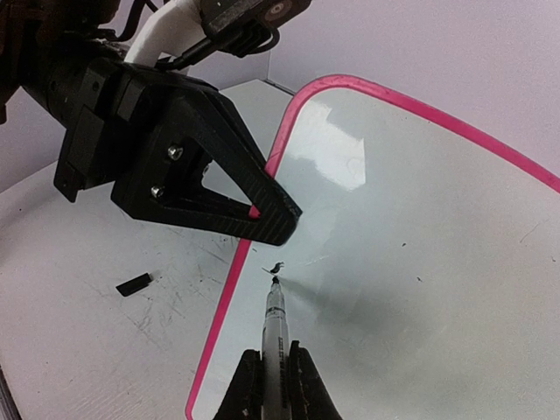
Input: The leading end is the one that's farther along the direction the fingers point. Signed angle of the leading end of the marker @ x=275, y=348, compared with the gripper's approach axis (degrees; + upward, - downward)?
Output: -11
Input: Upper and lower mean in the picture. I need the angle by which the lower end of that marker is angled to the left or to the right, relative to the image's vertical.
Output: 0°
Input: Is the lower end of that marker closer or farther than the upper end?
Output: closer
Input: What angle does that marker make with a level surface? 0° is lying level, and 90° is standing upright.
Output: 31°
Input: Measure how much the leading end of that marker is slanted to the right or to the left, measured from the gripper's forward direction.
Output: 1° to the right
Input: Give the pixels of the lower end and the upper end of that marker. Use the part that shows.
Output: x=275, y=419 and x=275, y=276
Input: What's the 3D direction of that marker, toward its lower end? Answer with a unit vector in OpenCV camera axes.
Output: (0.01, 0.27, -0.96)
